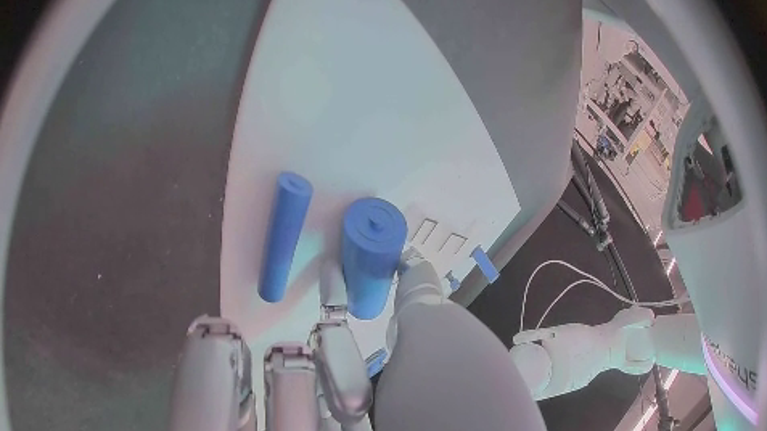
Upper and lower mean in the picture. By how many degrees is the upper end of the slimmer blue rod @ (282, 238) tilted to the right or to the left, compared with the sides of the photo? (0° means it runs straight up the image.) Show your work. Ends: upper (298, 175); lower (270, 302)
Result: Right by 12°
